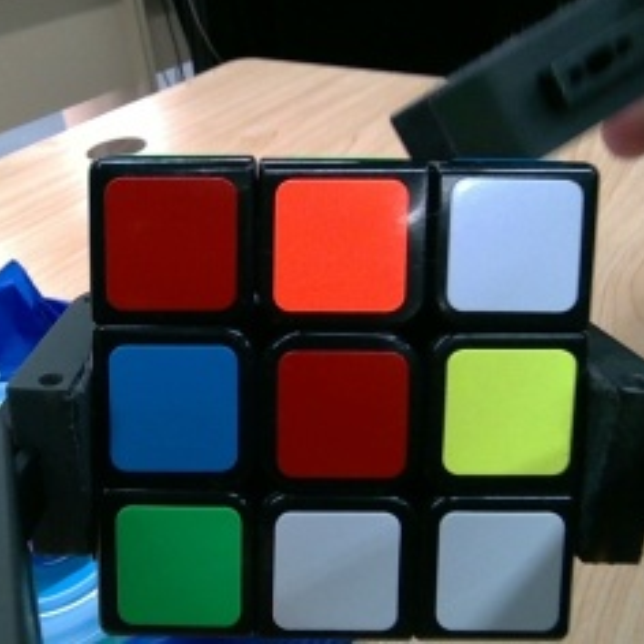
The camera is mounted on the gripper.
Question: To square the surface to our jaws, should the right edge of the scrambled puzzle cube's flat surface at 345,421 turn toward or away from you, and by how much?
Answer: Turn it away from me by 2 deg

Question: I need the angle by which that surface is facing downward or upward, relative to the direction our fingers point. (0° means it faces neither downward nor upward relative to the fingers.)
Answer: Upward by 12 deg

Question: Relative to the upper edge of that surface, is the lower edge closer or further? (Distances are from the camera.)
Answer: Further

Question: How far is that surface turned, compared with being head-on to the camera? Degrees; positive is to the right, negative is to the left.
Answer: 7

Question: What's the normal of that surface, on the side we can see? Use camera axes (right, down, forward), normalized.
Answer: x=0.09, y=0.10, z=-0.99

